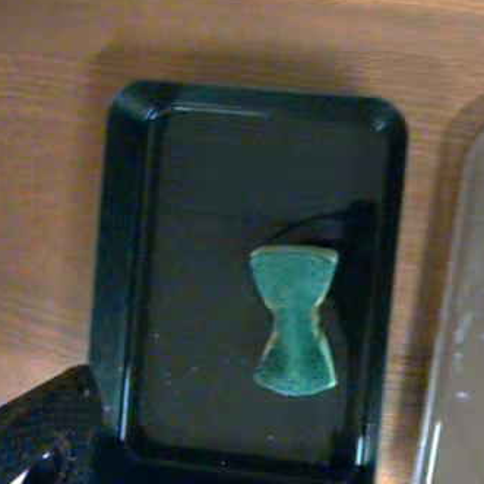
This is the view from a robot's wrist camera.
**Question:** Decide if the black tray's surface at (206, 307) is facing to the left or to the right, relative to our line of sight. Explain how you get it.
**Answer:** Normal (right, down, forward): x=-0.25, y=0.05, z=-0.97
Result: left

